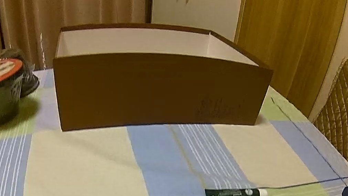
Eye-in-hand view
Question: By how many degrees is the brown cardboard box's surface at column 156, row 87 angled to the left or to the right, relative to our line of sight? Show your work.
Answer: Normal (right, down, forward): x=0.31, y=0.47, z=-0.83
Result: to the right by 17 degrees

